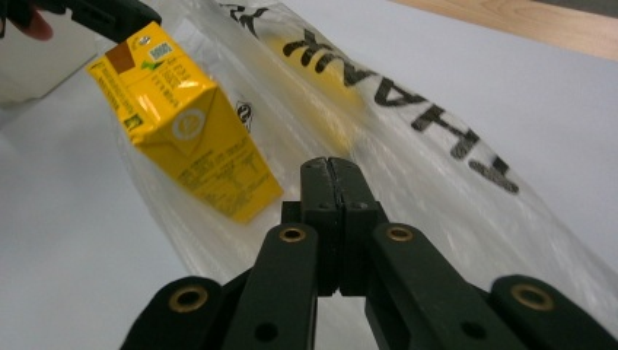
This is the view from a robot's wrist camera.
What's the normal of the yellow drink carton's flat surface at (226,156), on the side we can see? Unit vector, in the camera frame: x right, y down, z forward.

[0.60, 0.61, -0.51]

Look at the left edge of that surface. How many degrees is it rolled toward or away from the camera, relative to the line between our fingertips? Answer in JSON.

{"direction": "toward", "degrees": 37}

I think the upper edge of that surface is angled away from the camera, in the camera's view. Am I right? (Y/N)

N

